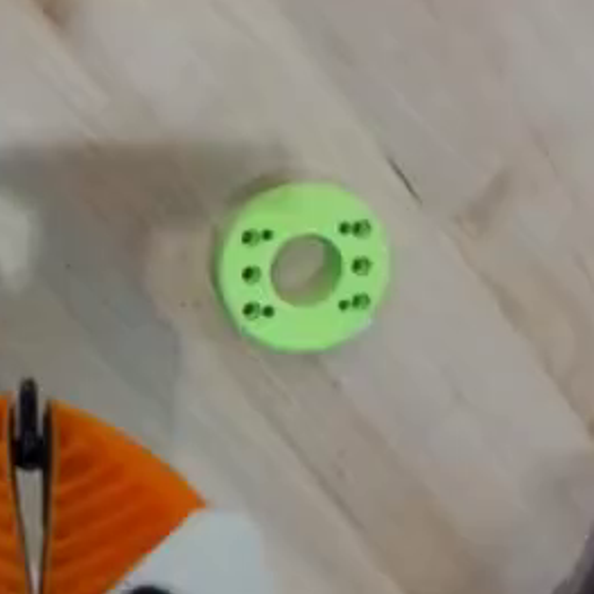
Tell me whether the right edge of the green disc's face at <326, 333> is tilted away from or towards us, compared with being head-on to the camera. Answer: Away from us.
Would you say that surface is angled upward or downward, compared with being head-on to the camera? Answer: Downward.
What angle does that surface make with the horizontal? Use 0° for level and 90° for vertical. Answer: 1°.
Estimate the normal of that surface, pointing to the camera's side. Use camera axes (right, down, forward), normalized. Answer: x=0.30, y=0.13, z=-0.95
